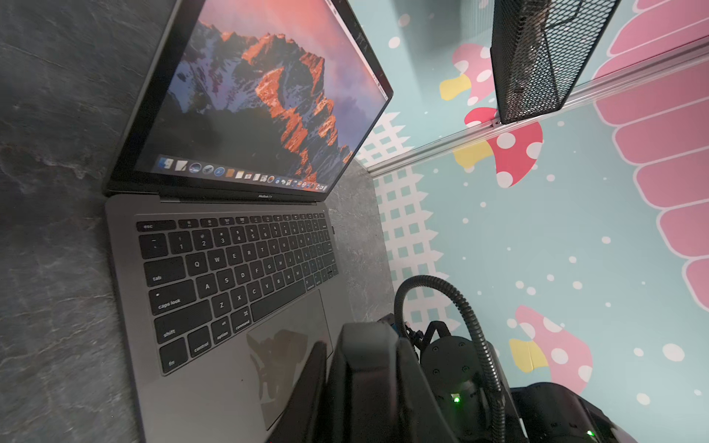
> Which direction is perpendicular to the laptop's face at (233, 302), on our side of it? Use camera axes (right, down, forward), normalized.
x=0.90, y=-0.23, z=-0.37
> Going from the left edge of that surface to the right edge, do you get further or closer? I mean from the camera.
Further
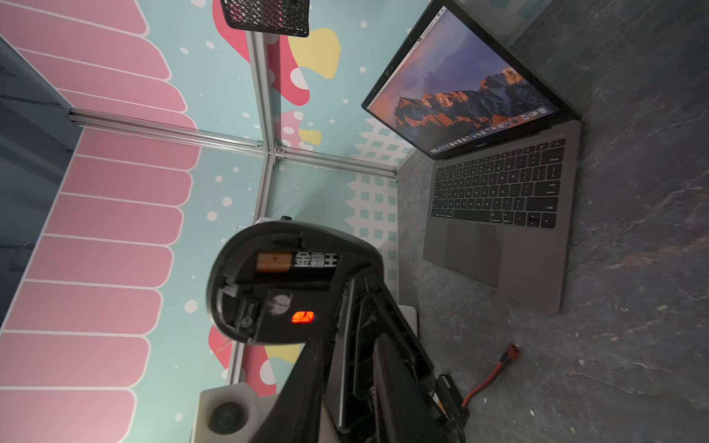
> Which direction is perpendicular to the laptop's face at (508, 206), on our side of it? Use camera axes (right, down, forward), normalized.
x=-0.97, y=-0.10, z=-0.22
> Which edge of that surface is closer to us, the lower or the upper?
Lower
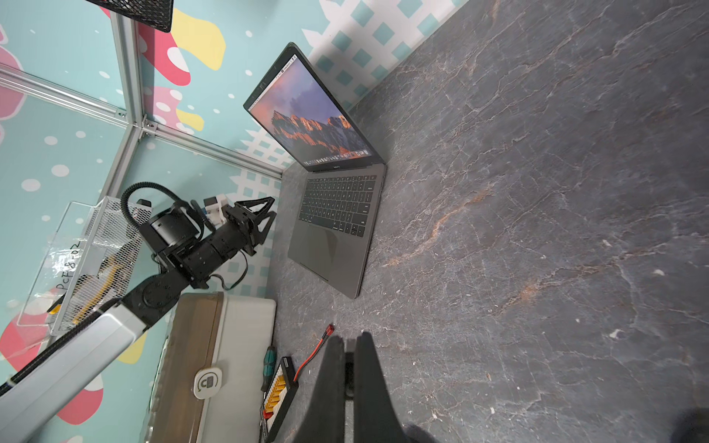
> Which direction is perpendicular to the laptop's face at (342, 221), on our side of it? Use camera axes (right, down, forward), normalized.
x=-0.79, y=-0.23, z=-0.57
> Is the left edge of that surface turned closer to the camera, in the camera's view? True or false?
False
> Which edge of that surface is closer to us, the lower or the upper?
Lower
